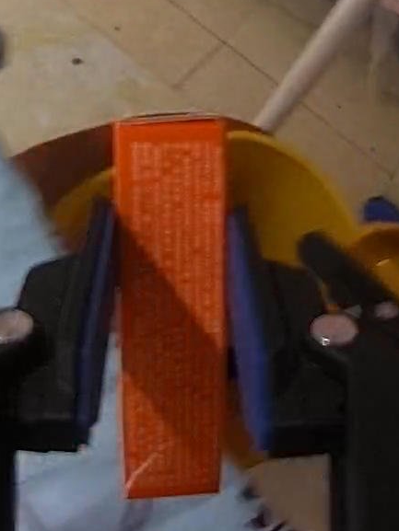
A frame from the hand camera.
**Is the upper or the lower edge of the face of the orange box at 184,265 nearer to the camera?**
upper

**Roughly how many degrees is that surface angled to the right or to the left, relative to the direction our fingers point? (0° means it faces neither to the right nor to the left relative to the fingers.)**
6° right

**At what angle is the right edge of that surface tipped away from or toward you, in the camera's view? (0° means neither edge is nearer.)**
8° away

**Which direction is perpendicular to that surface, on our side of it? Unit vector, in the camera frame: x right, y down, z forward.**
x=0.16, y=0.16, z=-0.97

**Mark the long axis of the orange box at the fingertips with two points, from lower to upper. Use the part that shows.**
173,498 and 171,118

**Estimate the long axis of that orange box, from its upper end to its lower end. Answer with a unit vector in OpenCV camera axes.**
x=0.00, y=0.98, z=0.17

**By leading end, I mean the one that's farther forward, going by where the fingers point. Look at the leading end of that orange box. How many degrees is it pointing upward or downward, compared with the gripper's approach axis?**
67° up

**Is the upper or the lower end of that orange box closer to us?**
upper

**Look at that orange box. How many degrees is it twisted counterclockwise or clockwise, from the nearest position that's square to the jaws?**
1° CCW

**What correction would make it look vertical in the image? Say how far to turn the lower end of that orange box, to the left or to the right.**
0°

